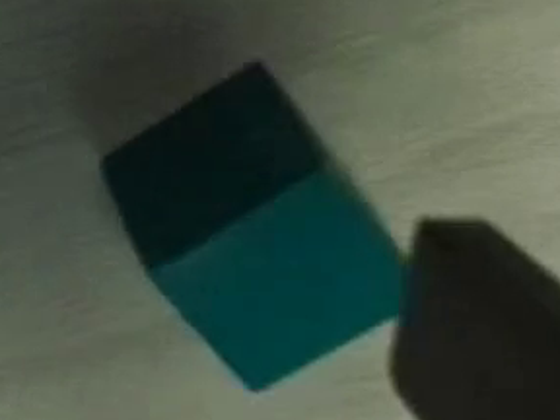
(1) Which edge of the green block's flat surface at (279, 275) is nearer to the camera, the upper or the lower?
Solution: Upper
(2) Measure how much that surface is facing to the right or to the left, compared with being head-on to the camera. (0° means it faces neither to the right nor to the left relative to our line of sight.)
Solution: Right by 25 degrees
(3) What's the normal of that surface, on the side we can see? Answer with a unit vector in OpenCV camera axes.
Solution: (0.36, 0.48, -0.80)
